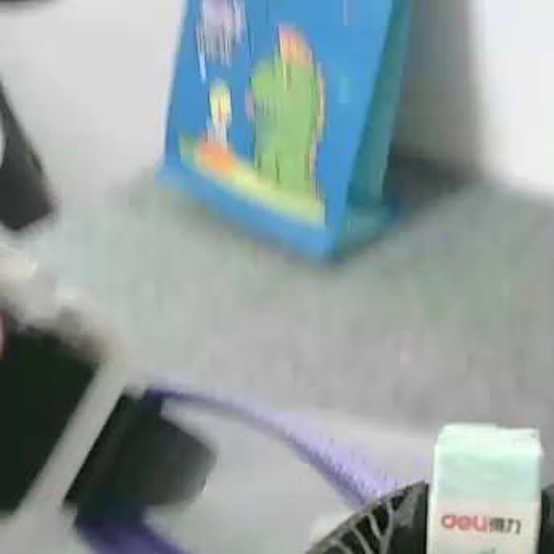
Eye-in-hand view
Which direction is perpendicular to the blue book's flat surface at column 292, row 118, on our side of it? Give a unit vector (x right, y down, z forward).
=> x=-0.74, y=0.03, z=-0.67
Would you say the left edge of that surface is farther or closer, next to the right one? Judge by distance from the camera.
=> Farther
